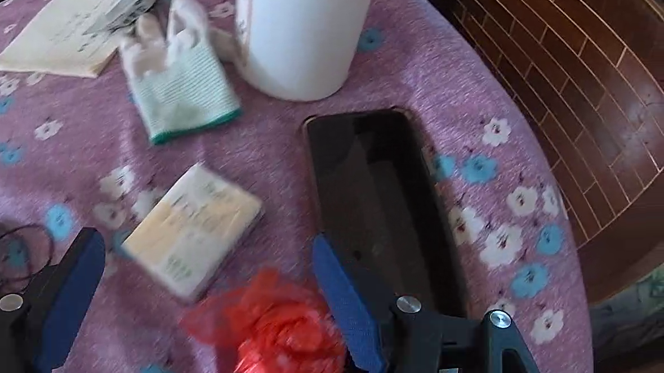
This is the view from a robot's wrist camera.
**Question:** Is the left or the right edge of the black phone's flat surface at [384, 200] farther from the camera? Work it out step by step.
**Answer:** Normal (right, down, forward): (0.10, -0.48, -0.87)
Result: right

